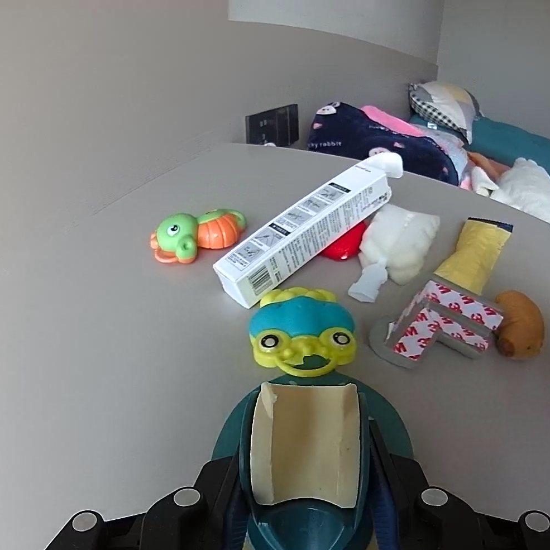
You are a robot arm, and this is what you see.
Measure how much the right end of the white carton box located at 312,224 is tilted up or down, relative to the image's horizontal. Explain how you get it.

Ends: right 402,160; left 227,295
Result: up by 38°

